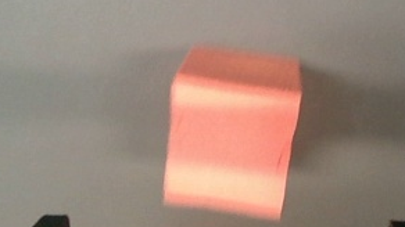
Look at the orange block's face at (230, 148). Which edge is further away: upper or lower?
lower
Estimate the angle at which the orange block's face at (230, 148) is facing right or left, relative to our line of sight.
6° left
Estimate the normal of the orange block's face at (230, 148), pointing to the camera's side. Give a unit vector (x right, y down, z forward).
(-0.14, 0.33, -0.93)
